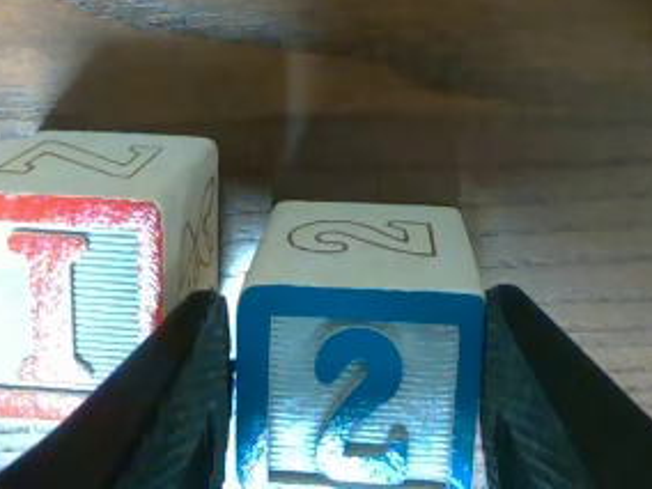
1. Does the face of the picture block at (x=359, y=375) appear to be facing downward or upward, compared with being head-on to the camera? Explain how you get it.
Normal (right, down, forward): [-0.08, 0.27, -0.96]
Result: Down
